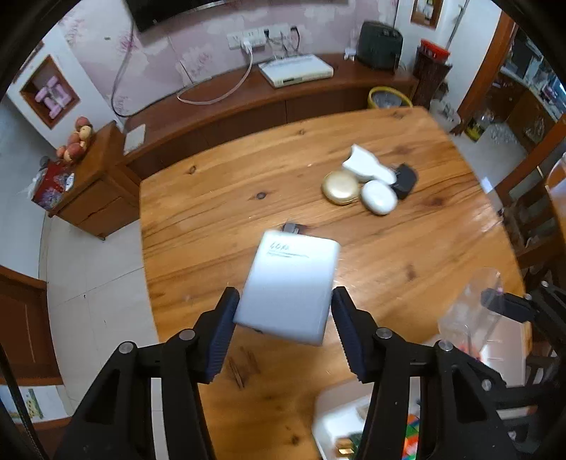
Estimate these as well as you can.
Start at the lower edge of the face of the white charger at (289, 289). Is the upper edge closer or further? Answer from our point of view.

Further

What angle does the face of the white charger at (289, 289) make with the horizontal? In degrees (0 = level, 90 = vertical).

6°

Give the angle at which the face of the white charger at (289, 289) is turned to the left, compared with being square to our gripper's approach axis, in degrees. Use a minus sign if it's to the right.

6

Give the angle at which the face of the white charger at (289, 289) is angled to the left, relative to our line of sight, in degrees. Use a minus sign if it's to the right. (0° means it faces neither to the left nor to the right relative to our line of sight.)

2

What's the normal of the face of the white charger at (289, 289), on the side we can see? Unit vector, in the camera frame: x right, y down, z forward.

x=-0.06, y=-0.46, z=-0.89

